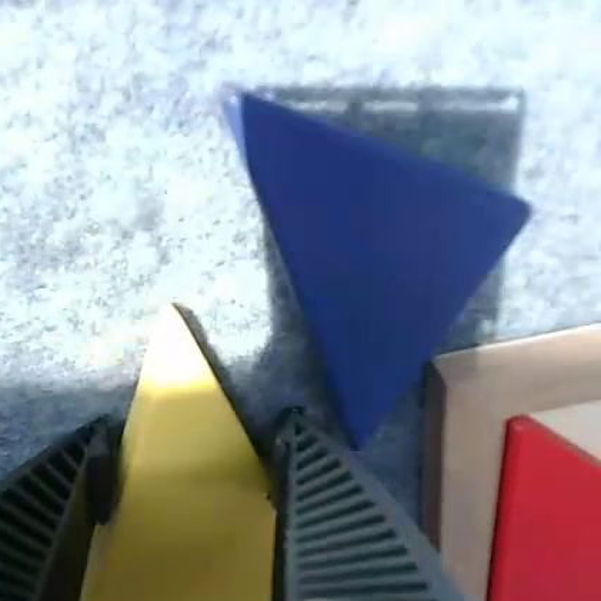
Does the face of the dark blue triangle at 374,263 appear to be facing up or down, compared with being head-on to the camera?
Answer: down
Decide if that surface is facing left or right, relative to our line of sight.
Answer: right
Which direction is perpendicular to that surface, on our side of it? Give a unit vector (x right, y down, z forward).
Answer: x=0.21, y=0.41, z=-0.89
